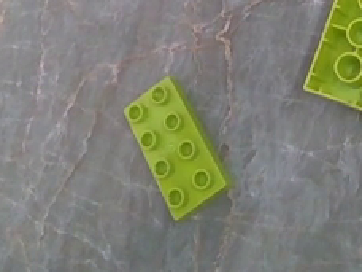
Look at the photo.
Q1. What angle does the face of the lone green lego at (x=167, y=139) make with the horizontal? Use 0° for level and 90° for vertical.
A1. 1°.

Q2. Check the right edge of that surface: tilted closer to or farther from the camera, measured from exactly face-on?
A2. Closer to the camera.

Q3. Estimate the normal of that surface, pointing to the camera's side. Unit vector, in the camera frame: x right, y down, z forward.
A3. [-0.46, -0.09, -0.88]

